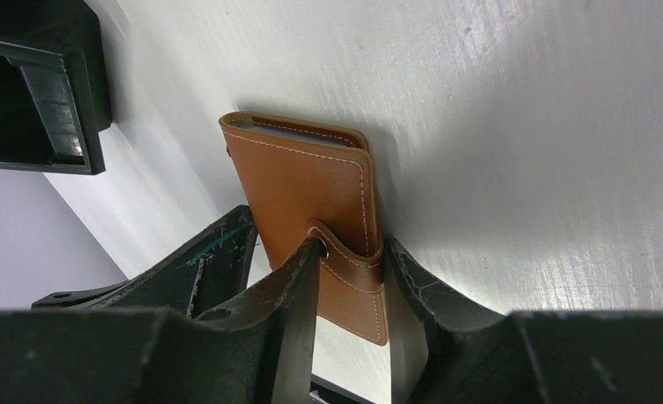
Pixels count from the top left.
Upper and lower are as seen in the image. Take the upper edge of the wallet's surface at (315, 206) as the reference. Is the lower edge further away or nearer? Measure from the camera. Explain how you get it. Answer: Normal (right, down, forward): [-0.61, 0.51, -0.60]
Result: further away
